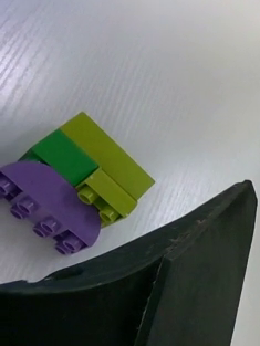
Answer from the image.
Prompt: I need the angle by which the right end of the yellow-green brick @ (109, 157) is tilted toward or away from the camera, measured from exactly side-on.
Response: 0 deg

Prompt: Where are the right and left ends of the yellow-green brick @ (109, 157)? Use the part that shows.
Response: (146, 192) and (71, 119)

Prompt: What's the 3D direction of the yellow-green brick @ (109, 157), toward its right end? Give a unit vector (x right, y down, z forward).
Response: (0.68, 0.73, 0.05)

